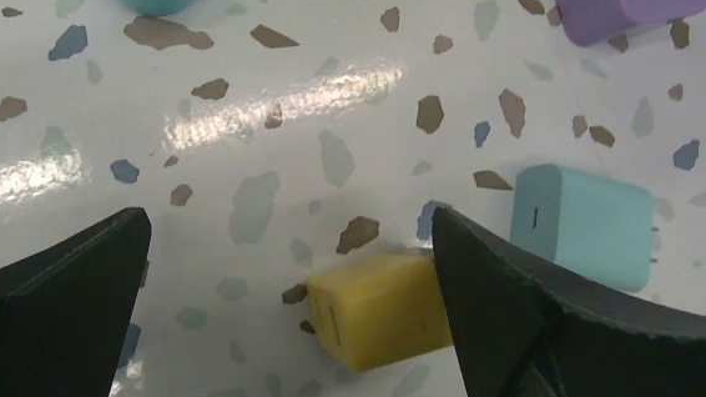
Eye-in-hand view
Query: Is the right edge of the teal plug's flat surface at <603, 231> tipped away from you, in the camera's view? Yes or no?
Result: Yes.
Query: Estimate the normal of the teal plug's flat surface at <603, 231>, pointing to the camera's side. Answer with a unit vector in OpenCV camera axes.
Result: [0.30, -0.06, -0.95]
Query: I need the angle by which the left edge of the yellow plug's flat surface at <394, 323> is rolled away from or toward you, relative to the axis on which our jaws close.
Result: Toward by 7 degrees.
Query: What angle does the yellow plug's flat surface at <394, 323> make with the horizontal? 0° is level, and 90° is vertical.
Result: 8 degrees.
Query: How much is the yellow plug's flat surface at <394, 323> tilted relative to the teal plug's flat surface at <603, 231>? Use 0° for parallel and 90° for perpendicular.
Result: 8 degrees.
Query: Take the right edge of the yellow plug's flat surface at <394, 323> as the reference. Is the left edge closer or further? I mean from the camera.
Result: Closer.
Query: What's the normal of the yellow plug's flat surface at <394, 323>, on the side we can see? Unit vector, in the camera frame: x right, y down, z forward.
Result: [0.21, 0.05, -0.98]
